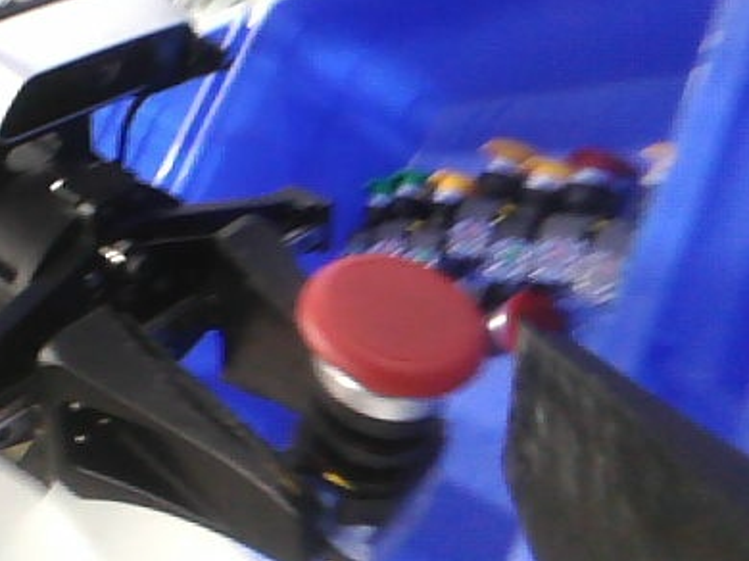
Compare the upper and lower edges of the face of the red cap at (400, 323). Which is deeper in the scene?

Upper

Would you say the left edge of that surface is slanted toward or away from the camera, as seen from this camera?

Toward

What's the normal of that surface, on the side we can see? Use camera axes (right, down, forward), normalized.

[0.18, -0.71, -0.68]

